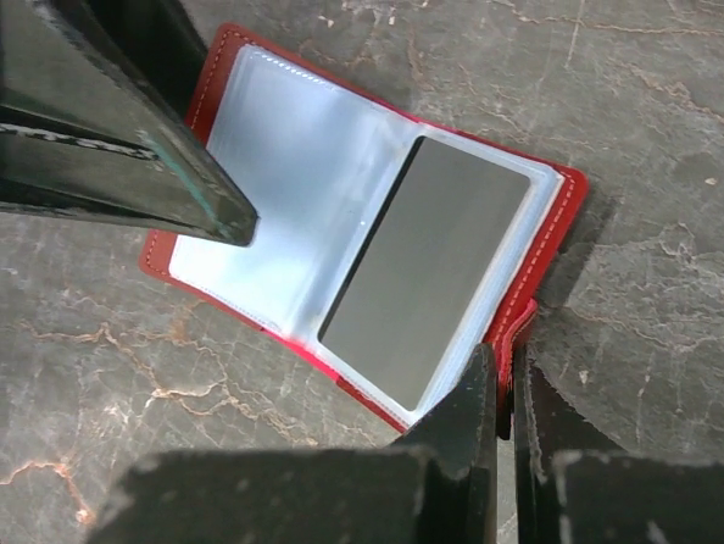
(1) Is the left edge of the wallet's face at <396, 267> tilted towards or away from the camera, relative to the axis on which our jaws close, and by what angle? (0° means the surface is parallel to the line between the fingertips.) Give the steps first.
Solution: Normal (right, down, forward): x=-0.62, y=-0.18, z=-0.76
Line between the fingertips: x=0.96, y=-0.01, z=-0.28
Result: 23° away from the camera.
